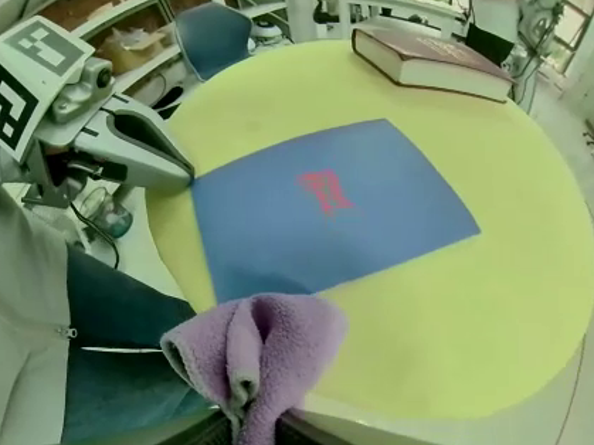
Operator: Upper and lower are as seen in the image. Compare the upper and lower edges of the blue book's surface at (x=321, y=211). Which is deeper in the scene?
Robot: upper
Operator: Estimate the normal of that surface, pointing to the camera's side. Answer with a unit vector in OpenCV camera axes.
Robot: [-0.05, -0.57, -0.82]
